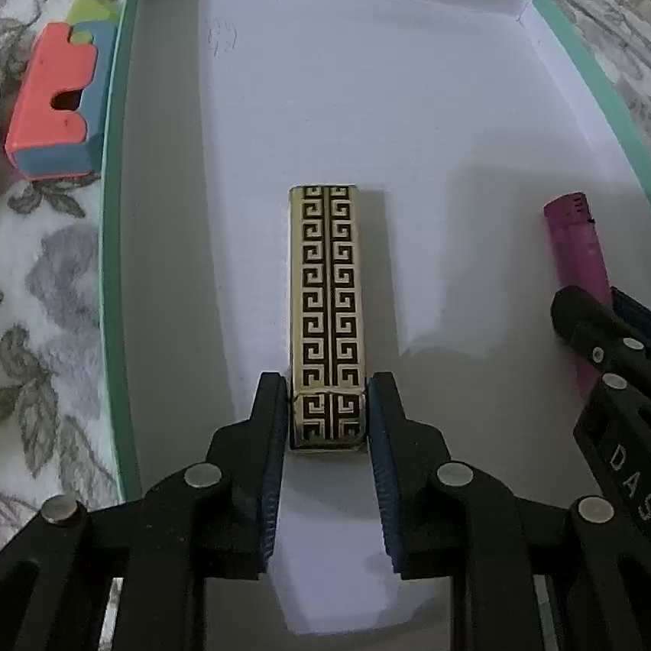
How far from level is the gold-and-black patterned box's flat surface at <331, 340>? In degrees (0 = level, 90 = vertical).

7 deg

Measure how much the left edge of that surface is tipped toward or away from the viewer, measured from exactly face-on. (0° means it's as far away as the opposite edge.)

toward by 7 deg

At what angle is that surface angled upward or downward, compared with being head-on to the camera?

up by 16 deg

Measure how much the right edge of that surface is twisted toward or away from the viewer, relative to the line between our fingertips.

away by 5 deg

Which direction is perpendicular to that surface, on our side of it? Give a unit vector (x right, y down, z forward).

x=0.10, y=-0.31, z=-0.95

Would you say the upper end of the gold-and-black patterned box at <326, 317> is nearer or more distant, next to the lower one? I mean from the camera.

more distant

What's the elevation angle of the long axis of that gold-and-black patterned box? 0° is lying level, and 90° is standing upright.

1 deg

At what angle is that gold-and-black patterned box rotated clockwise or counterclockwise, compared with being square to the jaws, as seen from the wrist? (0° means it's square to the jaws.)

CCW by 2 deg

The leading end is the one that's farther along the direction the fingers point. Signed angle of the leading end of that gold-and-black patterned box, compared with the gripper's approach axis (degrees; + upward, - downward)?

50

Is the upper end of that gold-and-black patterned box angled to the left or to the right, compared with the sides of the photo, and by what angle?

left by 2 deg

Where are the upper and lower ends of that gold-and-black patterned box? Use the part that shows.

<322, 184> and <330, 450>

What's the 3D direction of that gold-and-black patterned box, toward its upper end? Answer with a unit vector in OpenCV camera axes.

x=-0.03, y=-0.95, z=0.30

